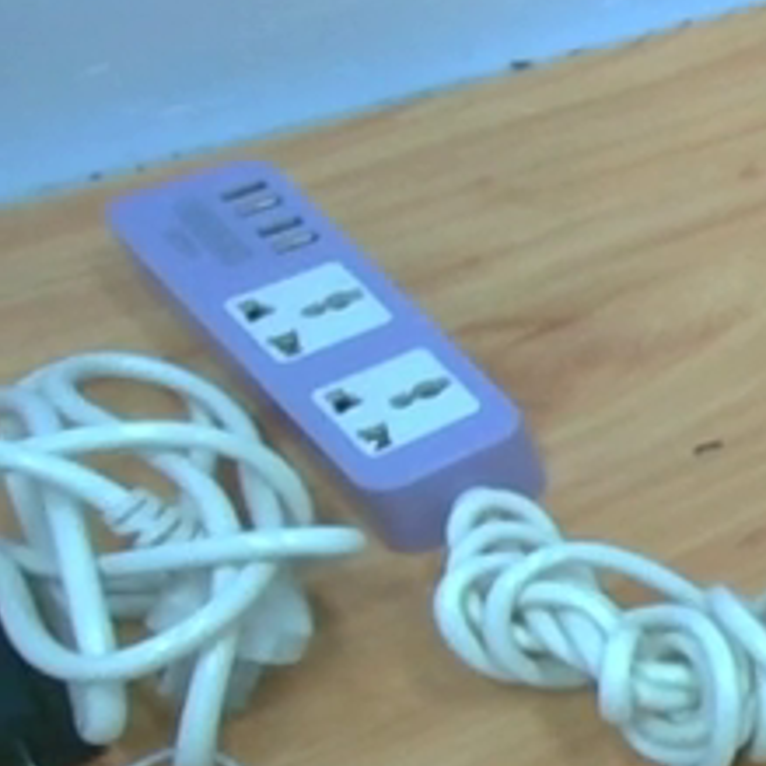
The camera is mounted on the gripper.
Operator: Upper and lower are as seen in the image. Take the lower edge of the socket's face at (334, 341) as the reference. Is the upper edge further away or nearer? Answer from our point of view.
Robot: Further away.
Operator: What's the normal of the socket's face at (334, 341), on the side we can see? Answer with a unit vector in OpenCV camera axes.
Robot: (-0.27, -0.68, -0.68)
